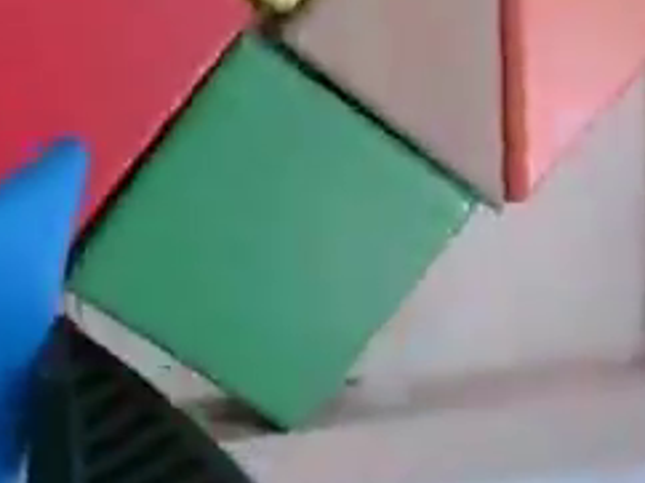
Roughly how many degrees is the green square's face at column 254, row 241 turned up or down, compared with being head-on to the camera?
down by 19 deg

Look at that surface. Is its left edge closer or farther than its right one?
closer

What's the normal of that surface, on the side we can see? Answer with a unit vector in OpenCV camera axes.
(0.32, 0.32, -0.89)

